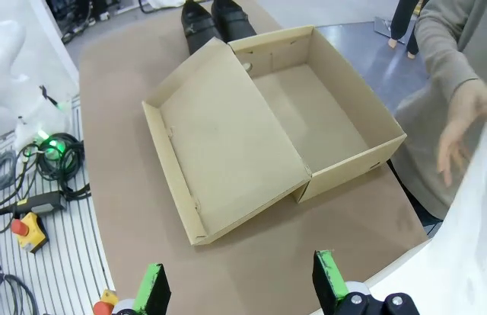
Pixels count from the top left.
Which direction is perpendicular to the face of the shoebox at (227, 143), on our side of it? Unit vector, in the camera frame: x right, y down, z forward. (-0.52, -0.20, -0.83)
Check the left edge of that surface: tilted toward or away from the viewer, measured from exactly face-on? Away
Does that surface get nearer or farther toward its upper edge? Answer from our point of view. Farther
